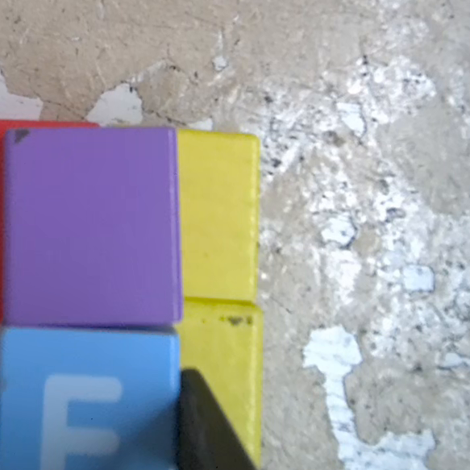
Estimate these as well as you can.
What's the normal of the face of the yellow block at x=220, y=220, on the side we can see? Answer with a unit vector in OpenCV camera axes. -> (0.30, 0.11, -0.95)
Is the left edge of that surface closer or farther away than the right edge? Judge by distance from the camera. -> closer
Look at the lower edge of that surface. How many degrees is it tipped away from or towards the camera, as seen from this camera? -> 5 deg away
